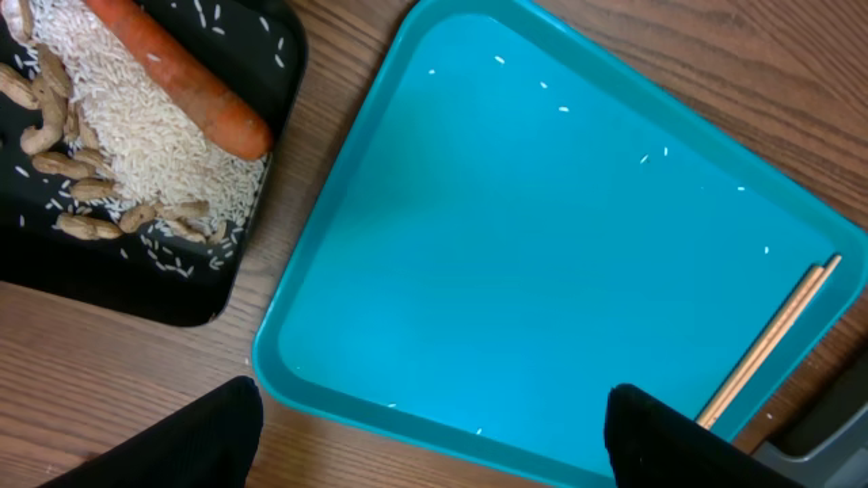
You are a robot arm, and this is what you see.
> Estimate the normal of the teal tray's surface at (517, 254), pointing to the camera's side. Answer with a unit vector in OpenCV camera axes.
(0.14, 0.36, -0.92)
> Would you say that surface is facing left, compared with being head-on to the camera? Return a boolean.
False
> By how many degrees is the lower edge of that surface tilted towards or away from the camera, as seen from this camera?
24 deg away
